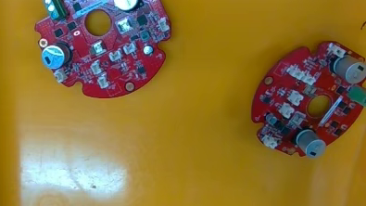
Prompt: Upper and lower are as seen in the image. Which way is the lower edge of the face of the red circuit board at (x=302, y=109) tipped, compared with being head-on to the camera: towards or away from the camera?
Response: Away

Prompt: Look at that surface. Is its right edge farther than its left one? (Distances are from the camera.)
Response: Yes

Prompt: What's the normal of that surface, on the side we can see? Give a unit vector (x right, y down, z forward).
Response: (0.24, 0.48, -0.84)

